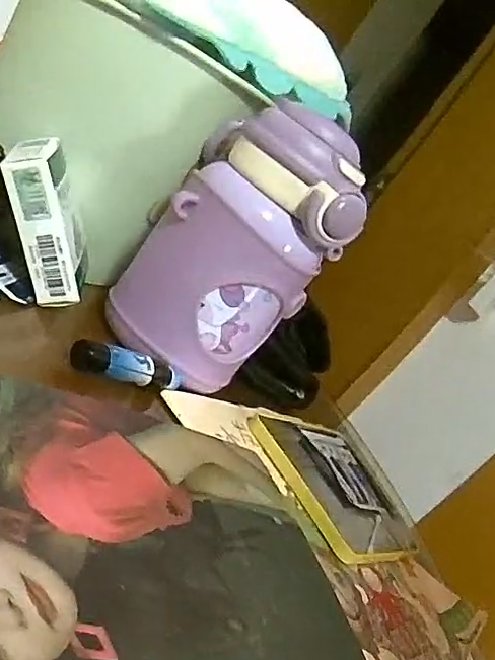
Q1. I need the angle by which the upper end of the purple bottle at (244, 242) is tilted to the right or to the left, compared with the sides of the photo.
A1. right by 35 degrees

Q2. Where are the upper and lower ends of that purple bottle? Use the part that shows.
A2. (328, 117) and (155, 368)

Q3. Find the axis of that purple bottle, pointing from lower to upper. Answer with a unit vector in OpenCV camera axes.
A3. [0.61, -0.78, -0.16]

